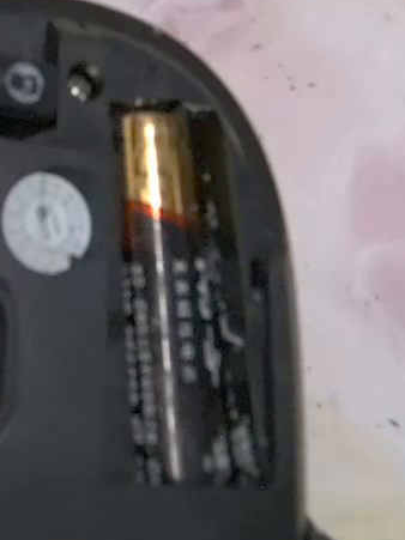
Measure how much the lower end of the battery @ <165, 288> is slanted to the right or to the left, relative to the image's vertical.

3 degrees right

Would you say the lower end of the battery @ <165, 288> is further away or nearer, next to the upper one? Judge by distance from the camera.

nearer

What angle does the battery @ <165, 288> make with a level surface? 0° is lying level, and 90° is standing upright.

1 degree

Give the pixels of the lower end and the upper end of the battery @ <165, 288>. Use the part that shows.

<176, 483> and <155, 107>

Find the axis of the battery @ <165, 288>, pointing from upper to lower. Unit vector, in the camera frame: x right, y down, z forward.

x=0.06, y=0.98, z=-0.21

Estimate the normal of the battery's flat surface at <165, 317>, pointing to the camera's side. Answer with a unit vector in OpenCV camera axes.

x=0.53, y=-0.21, z=-0.82

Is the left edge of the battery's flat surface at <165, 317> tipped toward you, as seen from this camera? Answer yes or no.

yes

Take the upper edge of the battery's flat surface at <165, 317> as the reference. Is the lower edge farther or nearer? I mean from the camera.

nearer

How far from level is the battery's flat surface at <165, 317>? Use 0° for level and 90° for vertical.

28 degrees

